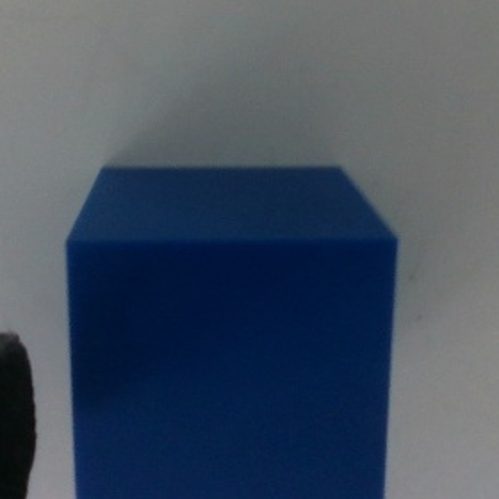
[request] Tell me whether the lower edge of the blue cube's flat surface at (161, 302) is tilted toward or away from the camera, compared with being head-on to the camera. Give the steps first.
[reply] Normal (right, down, forward): x=0.08, y=0.30, z=-0.95
Result: Away.
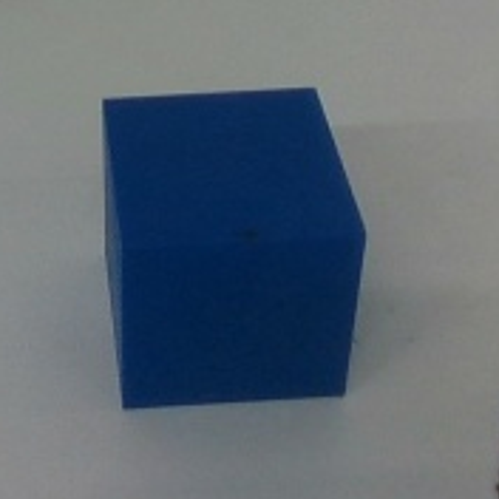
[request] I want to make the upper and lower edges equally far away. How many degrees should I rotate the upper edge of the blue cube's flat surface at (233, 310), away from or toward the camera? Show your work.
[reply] Normal (right, down, forward): x=0.14, y=0.71, z=-0.69
Result: Turn it 48 degrees away from the camera.
